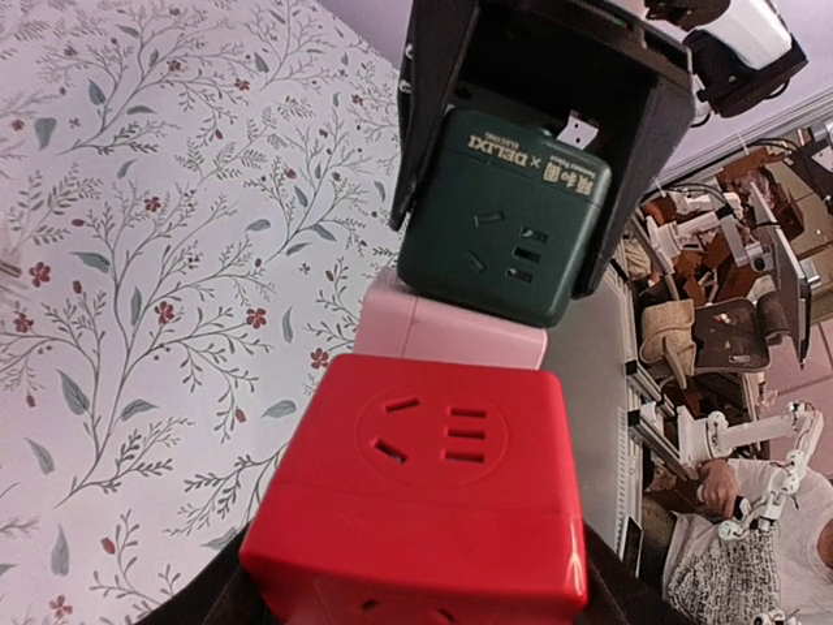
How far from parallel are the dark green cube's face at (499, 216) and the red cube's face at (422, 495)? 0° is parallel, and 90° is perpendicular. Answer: 77 degrees
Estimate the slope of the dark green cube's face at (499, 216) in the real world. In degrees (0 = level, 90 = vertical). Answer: 57 degrees
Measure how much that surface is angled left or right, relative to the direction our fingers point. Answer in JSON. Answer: {"direction": "left", "degrees": 1}
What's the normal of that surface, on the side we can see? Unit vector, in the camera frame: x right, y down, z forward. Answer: [-0.02, 0.30, -0.95]
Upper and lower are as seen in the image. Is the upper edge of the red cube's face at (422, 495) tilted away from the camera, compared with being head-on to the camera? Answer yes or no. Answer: yes
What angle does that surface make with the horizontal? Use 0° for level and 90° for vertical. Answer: 51 degrees
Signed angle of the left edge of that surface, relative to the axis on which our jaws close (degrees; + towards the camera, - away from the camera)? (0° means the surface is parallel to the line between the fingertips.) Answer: 0
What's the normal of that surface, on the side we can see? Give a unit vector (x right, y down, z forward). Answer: [0.01, -0.86, -0.51]
